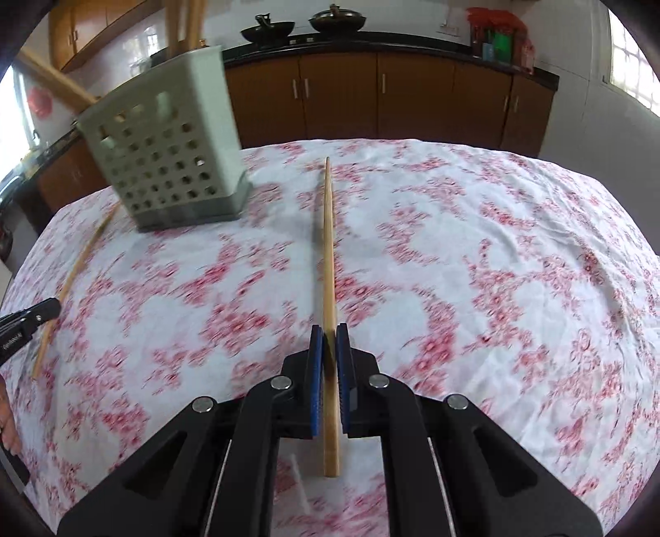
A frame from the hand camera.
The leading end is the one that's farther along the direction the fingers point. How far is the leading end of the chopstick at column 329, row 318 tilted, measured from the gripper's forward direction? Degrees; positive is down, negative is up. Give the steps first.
Ends: upper column 327, row 157; lower column 331, row 476
Axis, lower to upper (right, down, forward): (-0.01, -0.77, 0.64)
Fingers: (0.00, -0.26, 0.97)
Result: -35
